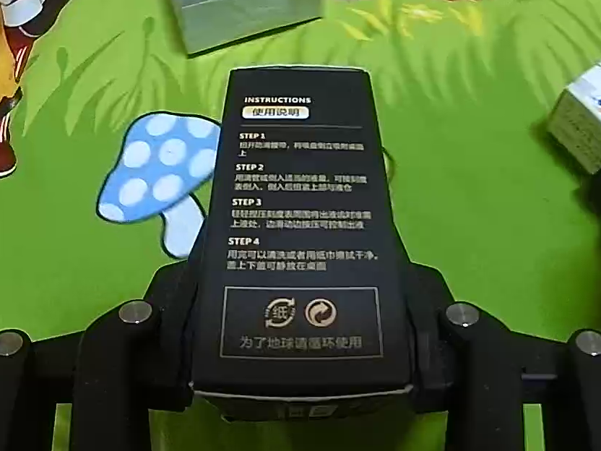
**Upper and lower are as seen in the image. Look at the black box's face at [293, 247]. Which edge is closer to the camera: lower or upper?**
lower

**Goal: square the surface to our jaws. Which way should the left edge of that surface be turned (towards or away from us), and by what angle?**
0°

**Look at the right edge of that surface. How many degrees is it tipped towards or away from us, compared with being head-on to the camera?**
1° away

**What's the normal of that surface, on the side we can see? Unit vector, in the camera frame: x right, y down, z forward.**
x=0.02, y=-0.49, z=-0.87

